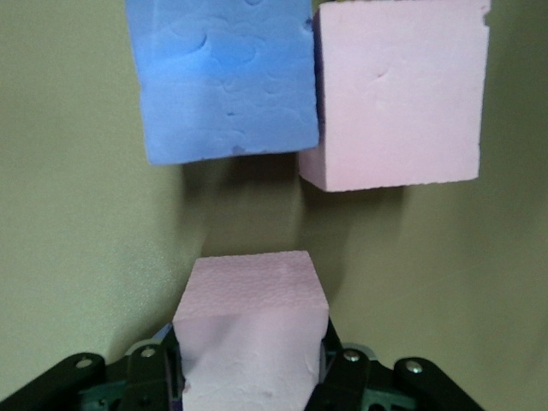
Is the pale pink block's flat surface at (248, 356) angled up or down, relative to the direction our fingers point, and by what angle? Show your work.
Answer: Normal (right, down, forward): [0.06, 0.19, -0.98]
Fingers: [0.01, -0.08, 1.00]
Result: 7 degrees down.
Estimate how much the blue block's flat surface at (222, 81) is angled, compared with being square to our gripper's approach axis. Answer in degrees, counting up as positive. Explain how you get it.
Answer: Normal (right, down, forward): [0.07, 0.17, -0.98]
Fingers: [0.01, -0.08, 1.00]
Result: -5
